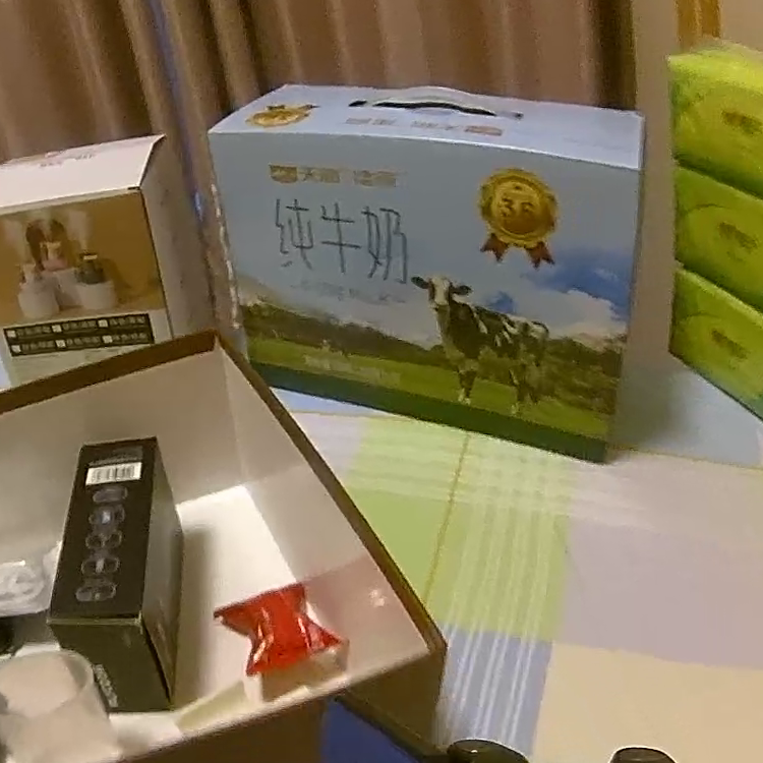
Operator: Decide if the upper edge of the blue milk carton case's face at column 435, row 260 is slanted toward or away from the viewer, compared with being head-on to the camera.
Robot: Toward the viewer.
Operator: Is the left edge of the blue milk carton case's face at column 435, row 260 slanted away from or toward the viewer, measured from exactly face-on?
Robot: Away from the viewer.
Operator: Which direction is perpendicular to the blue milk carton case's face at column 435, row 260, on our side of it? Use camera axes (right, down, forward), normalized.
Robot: (-0.35, 0.51, -0.78)
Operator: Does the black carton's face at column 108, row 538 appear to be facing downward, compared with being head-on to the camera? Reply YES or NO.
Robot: NO
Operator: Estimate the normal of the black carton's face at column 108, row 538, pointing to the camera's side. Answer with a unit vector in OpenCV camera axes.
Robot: (0.00, -0.83, -0.56)
